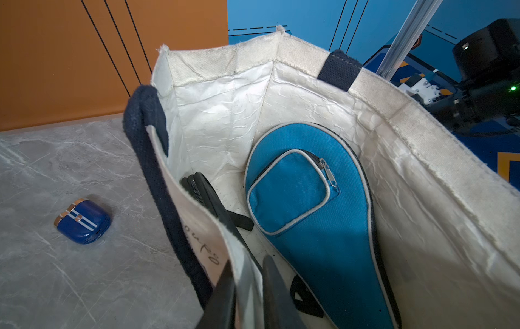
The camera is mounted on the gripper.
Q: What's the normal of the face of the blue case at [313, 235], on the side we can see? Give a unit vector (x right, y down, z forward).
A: [-0.63, 0.18, -0.76]
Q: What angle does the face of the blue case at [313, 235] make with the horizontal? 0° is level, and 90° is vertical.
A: 63 degrees
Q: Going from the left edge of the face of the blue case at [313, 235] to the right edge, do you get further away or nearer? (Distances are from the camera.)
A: Nearer
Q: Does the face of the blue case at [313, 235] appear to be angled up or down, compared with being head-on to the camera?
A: Down
